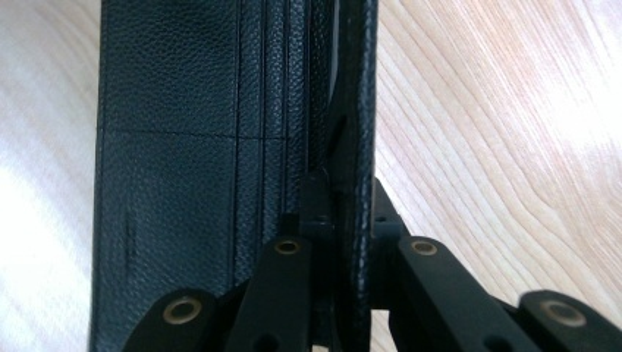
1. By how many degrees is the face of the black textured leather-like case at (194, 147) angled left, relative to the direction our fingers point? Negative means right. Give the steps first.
Normal (right, down, forward): x=0.14, y=-0.02, z=-0.99
Fingers: x=-0.01, y=-0.31, z=0.95
Result: -8
